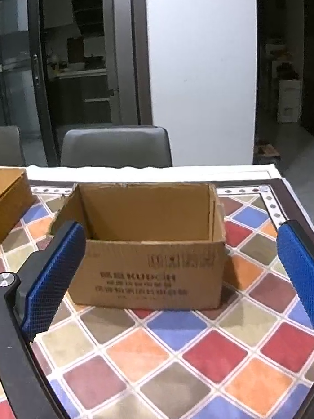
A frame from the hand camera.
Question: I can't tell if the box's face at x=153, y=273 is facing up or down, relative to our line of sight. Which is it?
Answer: down

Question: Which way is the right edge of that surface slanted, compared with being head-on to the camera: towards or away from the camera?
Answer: towards the camera

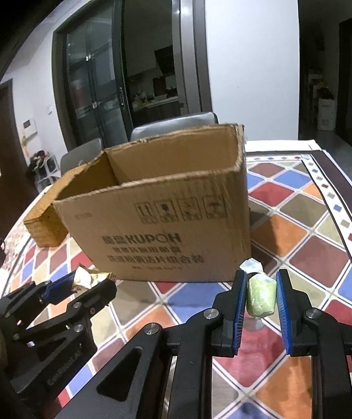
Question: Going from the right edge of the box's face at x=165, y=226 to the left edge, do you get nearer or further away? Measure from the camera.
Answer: further away

